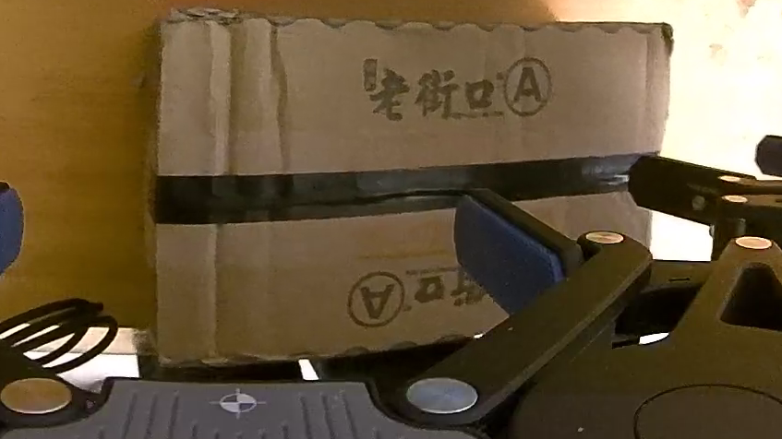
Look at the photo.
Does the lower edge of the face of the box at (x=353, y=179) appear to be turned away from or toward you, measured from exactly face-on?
Away
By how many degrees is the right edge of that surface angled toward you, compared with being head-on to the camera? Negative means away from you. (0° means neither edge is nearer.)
-19
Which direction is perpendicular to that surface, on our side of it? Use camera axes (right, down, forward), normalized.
x=0.37, y=0.25, z=-0.90
